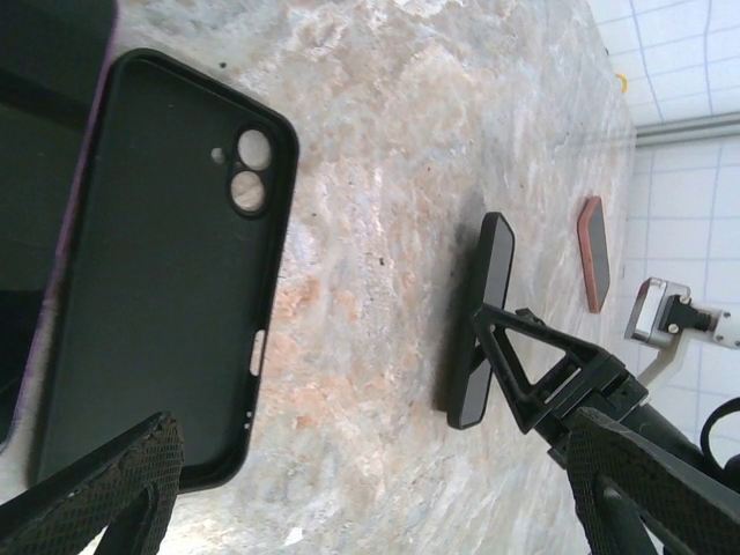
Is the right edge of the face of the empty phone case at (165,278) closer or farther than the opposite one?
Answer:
Farther.
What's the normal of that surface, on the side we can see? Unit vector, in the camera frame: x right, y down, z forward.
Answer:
x=0.78, y=0.06, z=-0.62
